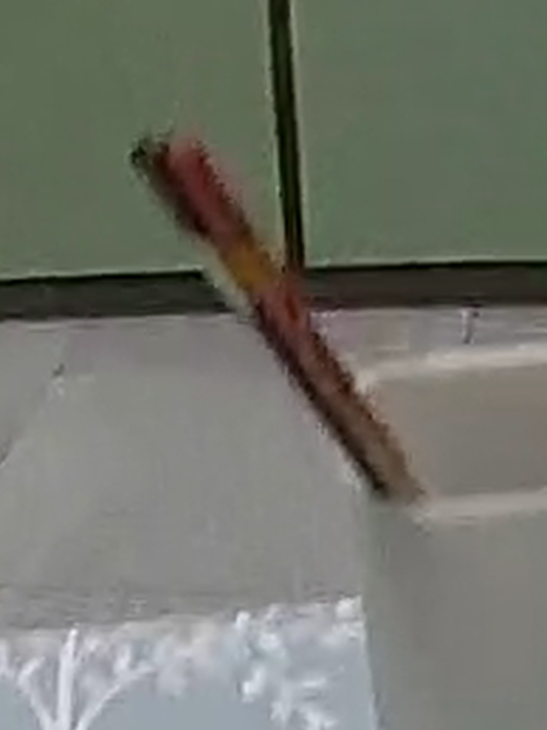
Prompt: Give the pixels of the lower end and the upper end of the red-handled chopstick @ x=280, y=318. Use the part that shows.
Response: x=408, y=502 and x=154, y=133

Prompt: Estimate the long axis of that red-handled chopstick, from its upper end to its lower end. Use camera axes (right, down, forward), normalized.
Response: [0.45, 0.63, 0.63]

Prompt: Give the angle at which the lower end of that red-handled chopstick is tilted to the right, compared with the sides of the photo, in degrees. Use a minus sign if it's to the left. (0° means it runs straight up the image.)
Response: 35

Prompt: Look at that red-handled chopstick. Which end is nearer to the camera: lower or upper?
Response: Upper

